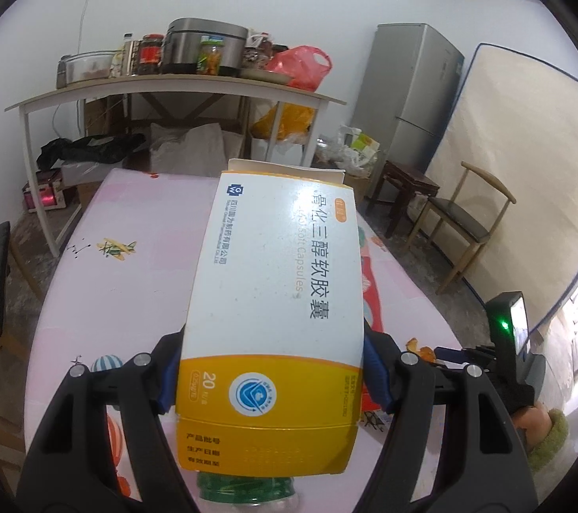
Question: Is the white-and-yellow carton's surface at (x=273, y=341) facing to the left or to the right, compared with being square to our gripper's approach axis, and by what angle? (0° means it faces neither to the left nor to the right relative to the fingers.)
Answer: to the right by 6°

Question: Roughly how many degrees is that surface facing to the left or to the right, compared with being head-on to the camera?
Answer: to the right by 4°

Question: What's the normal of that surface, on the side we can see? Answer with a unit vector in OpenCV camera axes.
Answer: x=0.13, y=-0.44, z=-0.89

